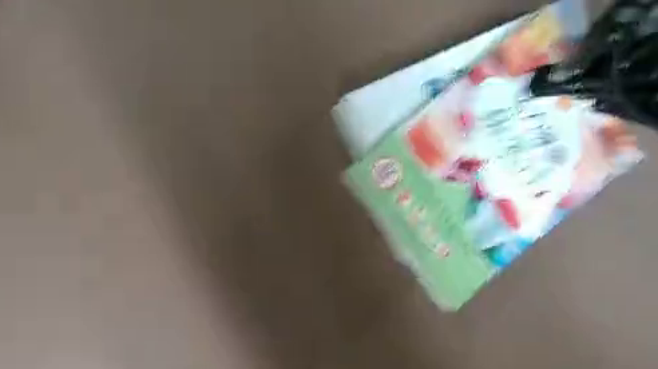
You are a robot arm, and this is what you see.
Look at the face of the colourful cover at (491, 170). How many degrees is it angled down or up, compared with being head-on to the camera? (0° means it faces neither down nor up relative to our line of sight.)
up by 8°
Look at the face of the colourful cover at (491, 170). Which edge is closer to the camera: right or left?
left
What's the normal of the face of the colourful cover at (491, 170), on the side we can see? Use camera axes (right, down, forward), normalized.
x=0.26, y=-0.12, z=-0.96
